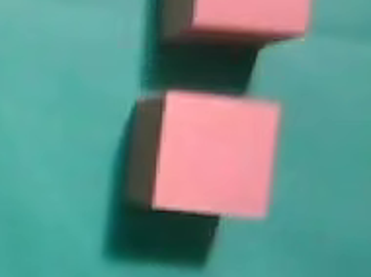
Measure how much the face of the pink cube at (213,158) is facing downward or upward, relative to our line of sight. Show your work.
Normal (right, down, forward): [0.35, -0.06, -0.94]
Result: up by 2 degrees
